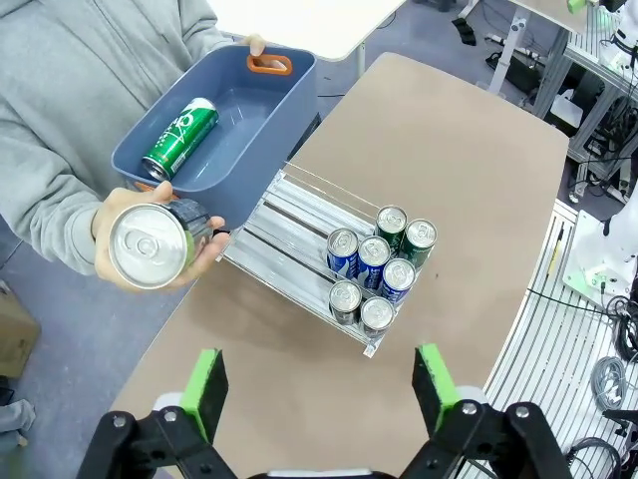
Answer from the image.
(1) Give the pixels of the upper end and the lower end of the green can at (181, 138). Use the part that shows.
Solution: (213, 104) and (150, 174)
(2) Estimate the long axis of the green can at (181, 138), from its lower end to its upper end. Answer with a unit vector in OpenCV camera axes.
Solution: (0.47, -0.79, 0.39)
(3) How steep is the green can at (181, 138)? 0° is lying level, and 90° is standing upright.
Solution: 4 degrees
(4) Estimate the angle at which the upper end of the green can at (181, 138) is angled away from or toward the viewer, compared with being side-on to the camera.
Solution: 23 degrees away from the viewer
